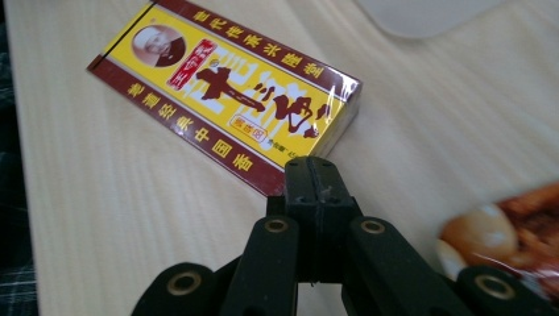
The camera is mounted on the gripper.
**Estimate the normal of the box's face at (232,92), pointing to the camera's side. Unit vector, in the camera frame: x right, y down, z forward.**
(-0.20, -0.31, -0.93)

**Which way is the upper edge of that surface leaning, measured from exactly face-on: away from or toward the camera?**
away from the camera

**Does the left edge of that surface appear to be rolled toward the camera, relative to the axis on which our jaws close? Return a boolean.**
false

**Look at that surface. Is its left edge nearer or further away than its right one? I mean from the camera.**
further away

